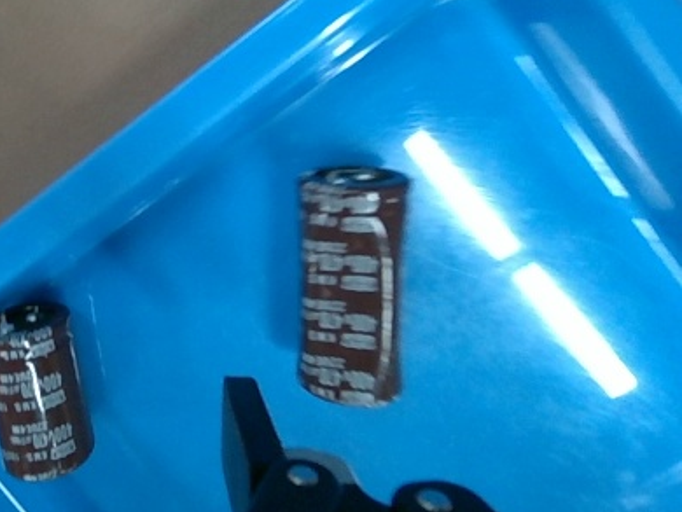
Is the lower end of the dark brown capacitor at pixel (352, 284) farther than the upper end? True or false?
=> true
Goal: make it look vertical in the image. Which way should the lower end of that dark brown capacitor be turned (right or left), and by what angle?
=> turn it left by 1°
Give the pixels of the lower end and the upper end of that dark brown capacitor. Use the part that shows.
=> (353, 405) and (350, 168)
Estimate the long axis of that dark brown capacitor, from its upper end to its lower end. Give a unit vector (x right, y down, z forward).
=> x=0.00, y=0.94, z=0.34
